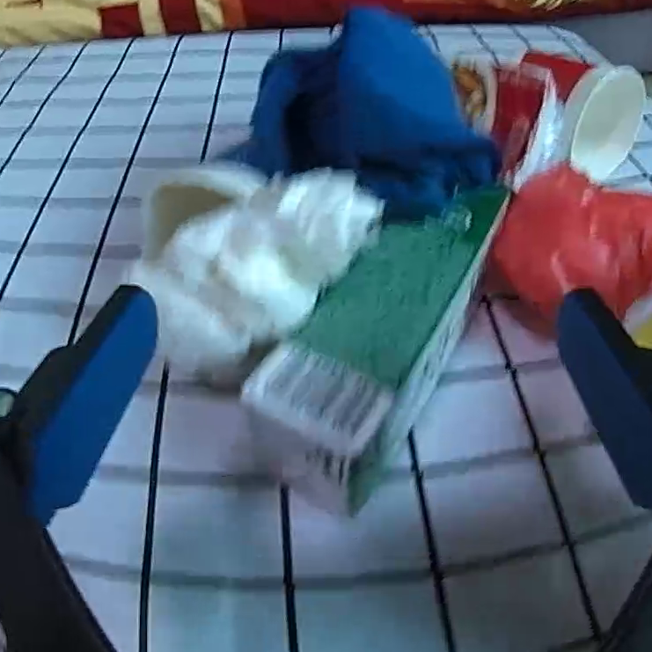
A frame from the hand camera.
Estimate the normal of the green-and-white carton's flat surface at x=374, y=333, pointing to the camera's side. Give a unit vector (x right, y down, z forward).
[0.03, -0.61, -0.80]

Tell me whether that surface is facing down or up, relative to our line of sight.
up

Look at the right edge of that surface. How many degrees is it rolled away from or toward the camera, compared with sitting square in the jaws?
3° away from the camera

